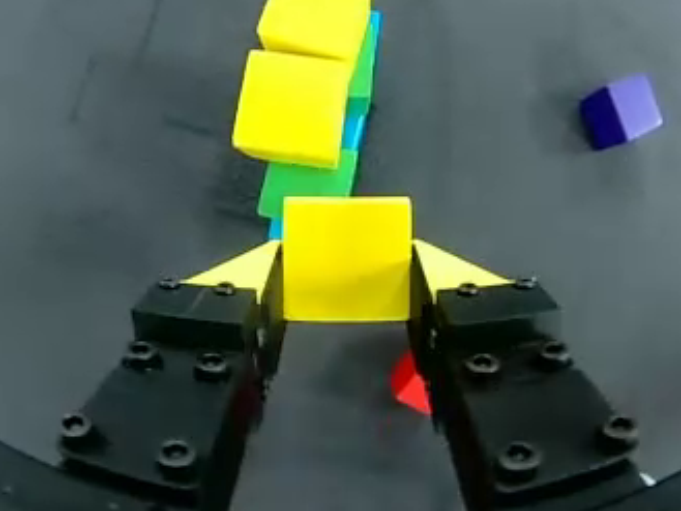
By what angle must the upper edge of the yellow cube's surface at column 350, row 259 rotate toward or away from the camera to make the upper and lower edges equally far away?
turn it 9° away from the camera
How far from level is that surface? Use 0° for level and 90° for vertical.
3°
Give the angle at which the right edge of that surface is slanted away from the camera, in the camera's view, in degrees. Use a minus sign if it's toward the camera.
0
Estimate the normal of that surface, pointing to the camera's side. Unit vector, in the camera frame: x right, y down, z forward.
x=-0.03, y=0.14, z=-0.99
